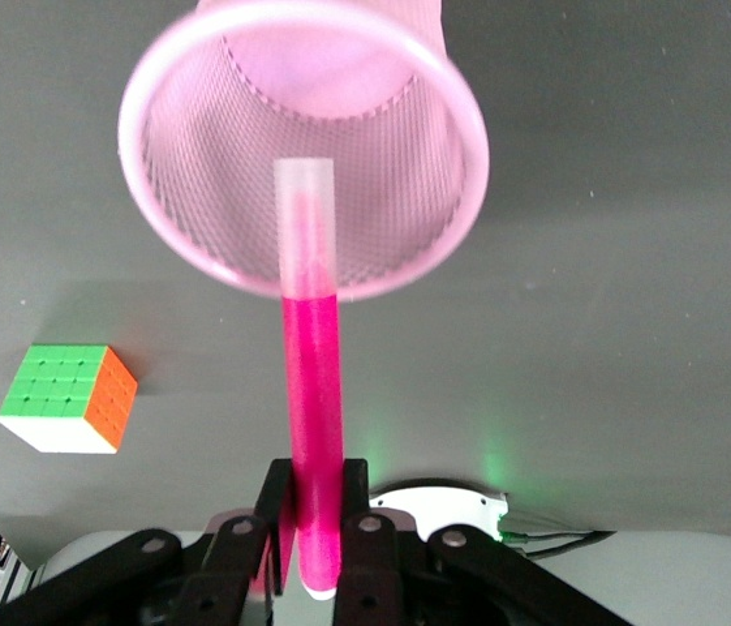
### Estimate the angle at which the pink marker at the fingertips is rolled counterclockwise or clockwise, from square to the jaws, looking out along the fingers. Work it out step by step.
Ends: lower column 323, row 599; upper column 304, row 159
Axis, upper to lower (right, down, forward): x=0.01, y=0.96, z=0.28
Fingers: x=-0.02, y=-0.08, z=1.00
Result: 0 degrees

